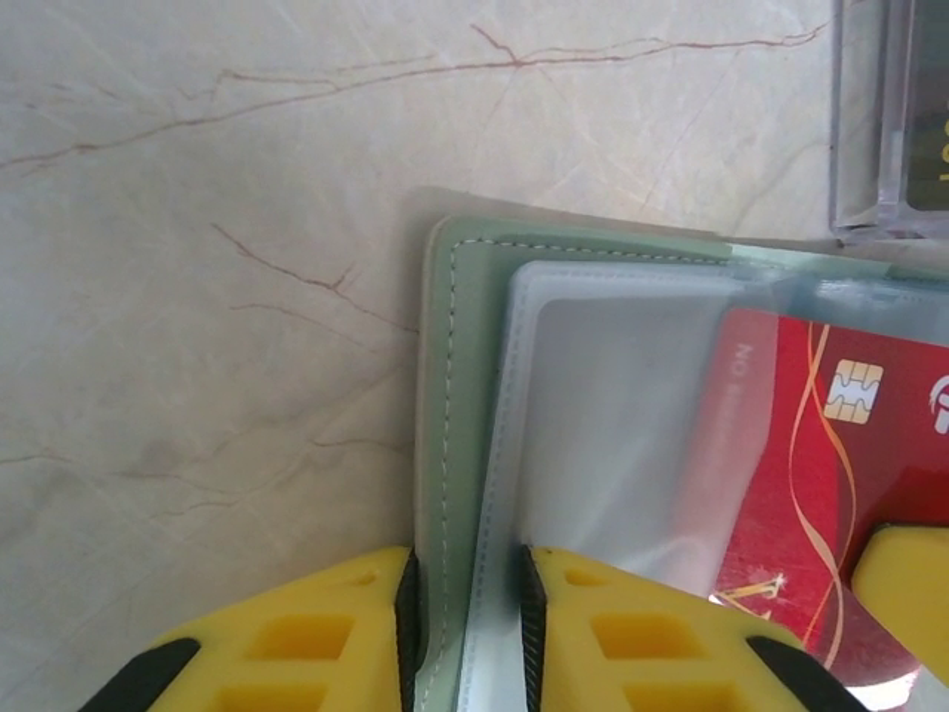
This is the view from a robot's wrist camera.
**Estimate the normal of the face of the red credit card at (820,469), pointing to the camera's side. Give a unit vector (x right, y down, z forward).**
(0.02, 0.21, -0.98)

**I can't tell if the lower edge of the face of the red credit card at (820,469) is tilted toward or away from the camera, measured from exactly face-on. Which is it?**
away from the camera

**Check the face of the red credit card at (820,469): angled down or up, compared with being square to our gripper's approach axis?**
up

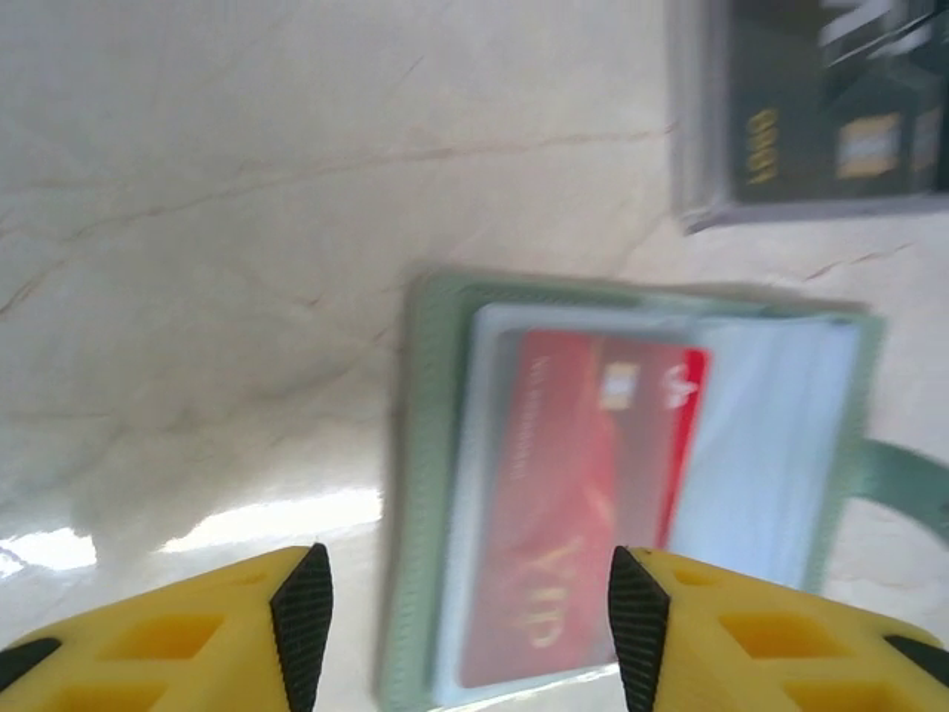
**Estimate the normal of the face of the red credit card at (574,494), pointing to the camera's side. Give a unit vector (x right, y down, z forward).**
(0.42, 0.21, -0.88)

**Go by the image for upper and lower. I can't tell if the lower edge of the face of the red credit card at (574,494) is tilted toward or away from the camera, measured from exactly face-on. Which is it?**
away from the camera

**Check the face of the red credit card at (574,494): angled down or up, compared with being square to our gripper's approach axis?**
up

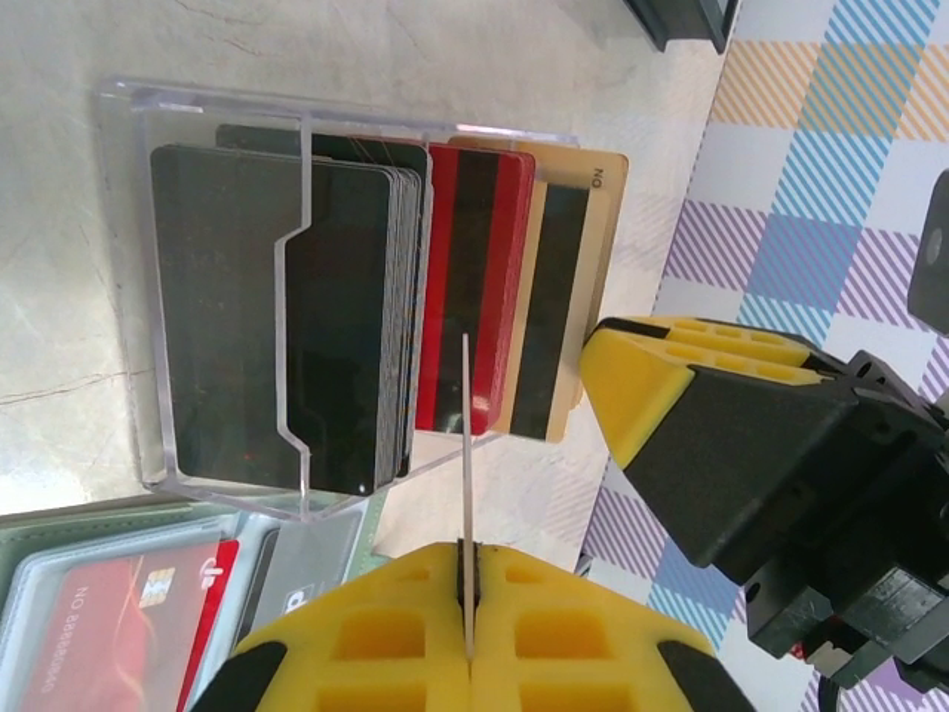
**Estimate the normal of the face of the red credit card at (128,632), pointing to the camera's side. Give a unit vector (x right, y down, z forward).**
(0.84, 0.29, -0.47)

